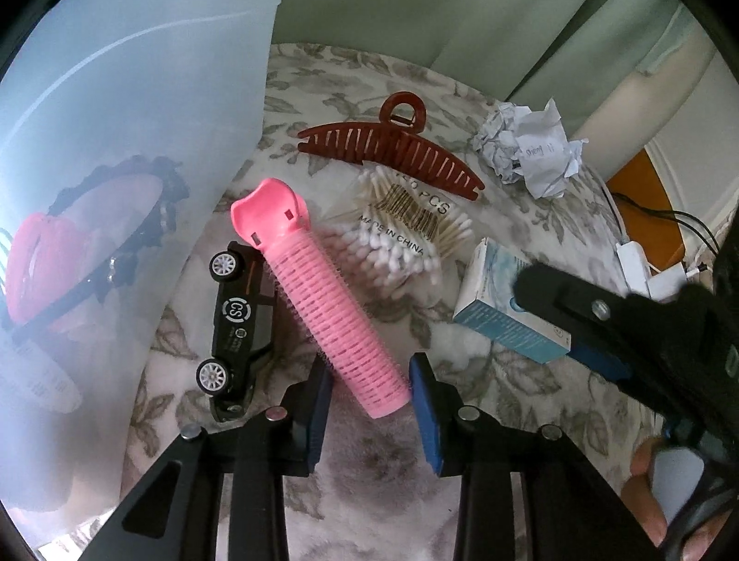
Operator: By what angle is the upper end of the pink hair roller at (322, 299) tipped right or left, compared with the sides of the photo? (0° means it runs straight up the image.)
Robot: Left by 31°
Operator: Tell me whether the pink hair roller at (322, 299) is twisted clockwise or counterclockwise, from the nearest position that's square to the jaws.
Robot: Counterclockwise
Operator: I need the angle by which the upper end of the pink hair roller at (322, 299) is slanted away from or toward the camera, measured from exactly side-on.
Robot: 0°
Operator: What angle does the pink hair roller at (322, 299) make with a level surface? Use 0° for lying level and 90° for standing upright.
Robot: 16°
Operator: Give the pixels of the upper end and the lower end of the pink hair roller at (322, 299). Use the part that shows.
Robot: (257, 184) and (394, 411)
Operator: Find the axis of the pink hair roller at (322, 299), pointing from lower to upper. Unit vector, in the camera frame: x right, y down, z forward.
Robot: x=-0.51, y=-0.86, z=-0.03
